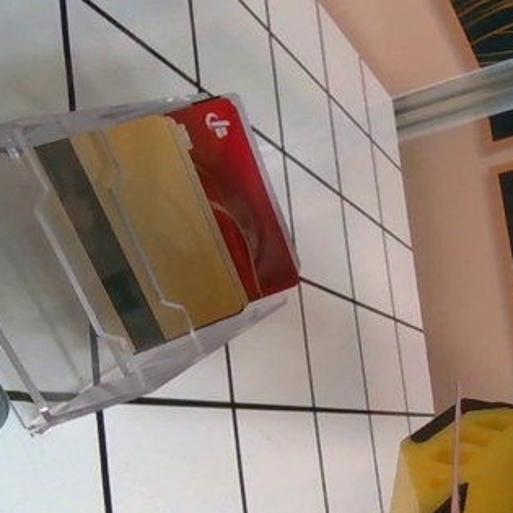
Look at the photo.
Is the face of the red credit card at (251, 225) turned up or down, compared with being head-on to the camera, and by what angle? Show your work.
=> Normal (right, down, forward): x=0.44, y=-0.07, z=-0.90
Result: 7 degrees up.
